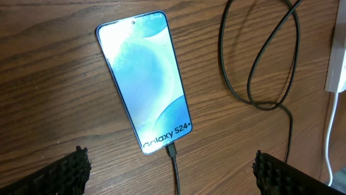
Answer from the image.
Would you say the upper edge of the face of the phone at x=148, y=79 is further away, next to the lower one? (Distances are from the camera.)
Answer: no
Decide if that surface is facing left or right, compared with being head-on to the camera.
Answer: right
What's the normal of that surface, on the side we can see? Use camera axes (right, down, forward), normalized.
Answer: [0.43, 0.26, -0.87]
